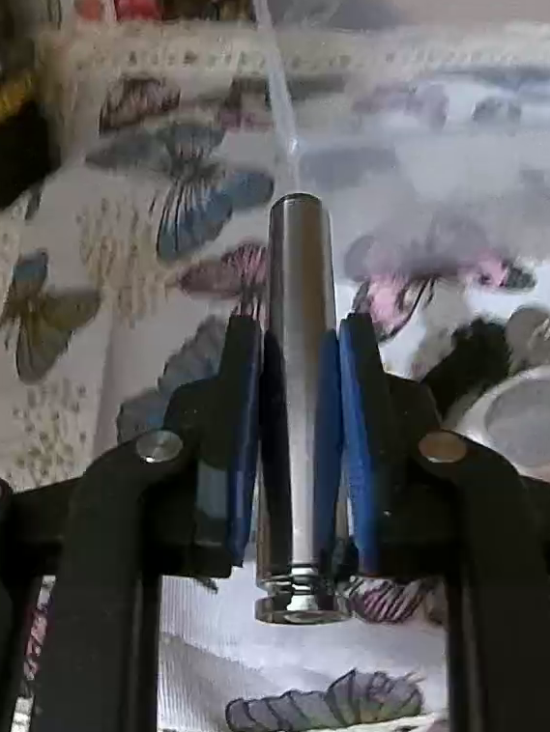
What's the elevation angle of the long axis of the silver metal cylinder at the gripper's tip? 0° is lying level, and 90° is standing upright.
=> 1°
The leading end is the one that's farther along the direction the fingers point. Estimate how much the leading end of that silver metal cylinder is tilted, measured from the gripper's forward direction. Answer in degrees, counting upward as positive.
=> 25
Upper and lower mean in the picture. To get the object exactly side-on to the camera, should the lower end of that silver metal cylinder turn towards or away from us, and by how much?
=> turn it 32° away from us
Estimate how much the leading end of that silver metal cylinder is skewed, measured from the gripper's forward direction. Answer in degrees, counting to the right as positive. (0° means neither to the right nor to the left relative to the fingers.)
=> 1
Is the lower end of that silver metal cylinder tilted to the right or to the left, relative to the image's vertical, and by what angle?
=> 1° left
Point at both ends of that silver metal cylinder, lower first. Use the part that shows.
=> (296, 623) and (301, 194)
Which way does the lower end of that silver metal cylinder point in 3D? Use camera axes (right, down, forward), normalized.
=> [-0.04, 0.85, -0.53]
